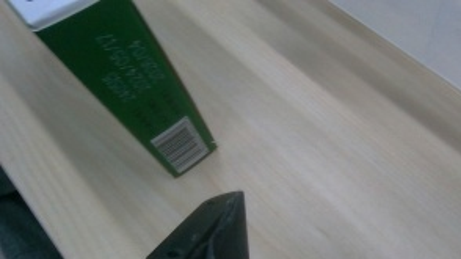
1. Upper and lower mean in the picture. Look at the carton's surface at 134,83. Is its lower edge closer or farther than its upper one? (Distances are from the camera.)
farther
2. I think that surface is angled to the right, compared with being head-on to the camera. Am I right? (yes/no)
yes
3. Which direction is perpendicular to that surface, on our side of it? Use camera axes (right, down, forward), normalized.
[0.56, 0.59, -0.57]
